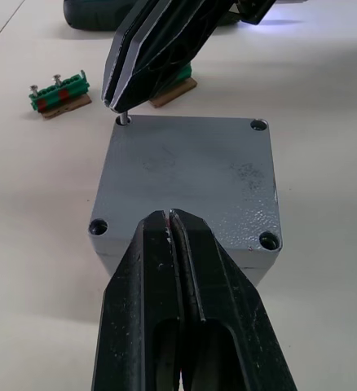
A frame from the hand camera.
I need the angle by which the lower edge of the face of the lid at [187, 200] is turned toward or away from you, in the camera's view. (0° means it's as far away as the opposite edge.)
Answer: 37° toward.
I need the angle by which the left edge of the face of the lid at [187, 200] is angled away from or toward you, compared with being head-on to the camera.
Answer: 6° toward.
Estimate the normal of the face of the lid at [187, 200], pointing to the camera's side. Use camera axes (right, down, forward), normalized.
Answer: [0.07, -0.61, -0.79]
